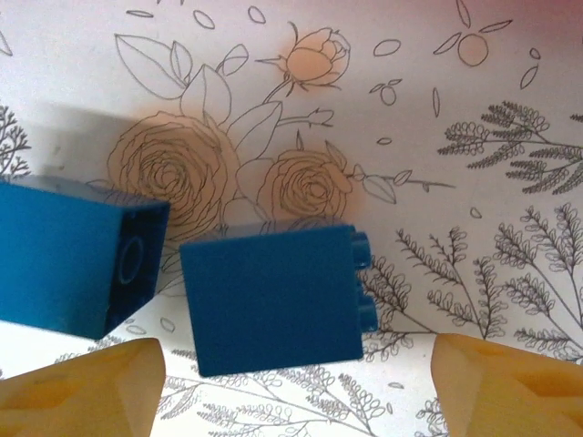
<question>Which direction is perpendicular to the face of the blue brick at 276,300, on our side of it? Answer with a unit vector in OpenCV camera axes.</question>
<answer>[-0.01, 0.08, -1.00]</answer>
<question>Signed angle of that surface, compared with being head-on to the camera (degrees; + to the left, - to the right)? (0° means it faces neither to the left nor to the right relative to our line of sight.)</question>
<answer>3</answer>
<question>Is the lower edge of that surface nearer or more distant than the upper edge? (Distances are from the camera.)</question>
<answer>More distant.</answer>
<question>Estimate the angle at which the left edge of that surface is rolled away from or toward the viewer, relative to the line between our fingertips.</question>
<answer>0°.</answer>
